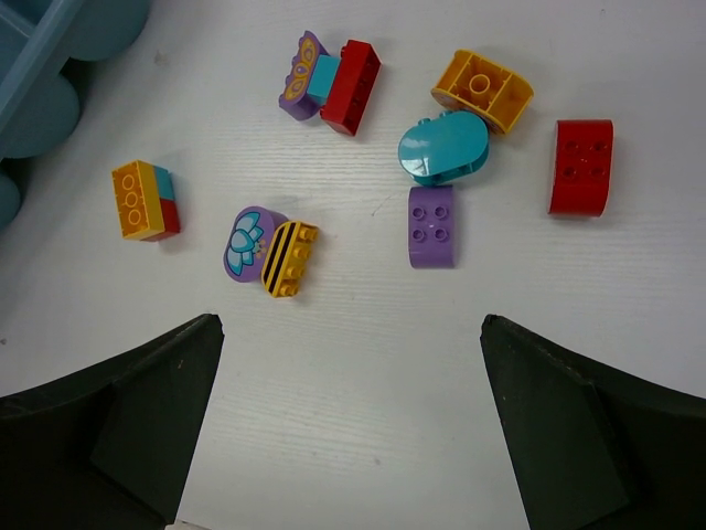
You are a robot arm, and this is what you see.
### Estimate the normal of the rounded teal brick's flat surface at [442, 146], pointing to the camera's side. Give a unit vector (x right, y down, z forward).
x=-0.32, y=-0.01, z=-0.95

